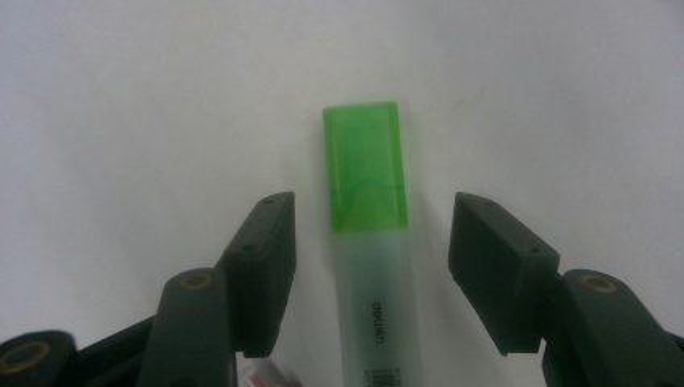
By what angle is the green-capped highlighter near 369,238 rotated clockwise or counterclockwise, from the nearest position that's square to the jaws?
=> Counterclockwise by 5°
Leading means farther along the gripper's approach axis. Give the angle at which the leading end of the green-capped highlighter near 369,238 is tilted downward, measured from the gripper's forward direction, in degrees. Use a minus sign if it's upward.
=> -71
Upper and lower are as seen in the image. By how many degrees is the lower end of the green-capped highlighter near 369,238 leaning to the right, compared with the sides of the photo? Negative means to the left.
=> 5
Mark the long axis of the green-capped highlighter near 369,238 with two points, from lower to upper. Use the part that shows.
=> 381,386 and 358,104
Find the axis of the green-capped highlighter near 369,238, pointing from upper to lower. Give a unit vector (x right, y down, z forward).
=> x=0.08, y=1.00, z=-0.03
